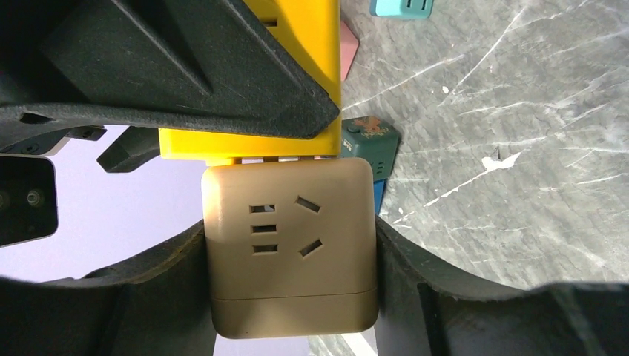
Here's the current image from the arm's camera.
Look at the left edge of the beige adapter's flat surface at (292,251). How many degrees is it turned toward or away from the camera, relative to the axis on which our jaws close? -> 0°.
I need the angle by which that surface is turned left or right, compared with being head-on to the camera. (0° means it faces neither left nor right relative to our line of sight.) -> 4° left.
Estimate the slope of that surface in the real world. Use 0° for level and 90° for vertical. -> 64°.
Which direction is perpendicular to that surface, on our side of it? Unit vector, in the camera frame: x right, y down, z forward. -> [0.00, 0.06, -1.00]
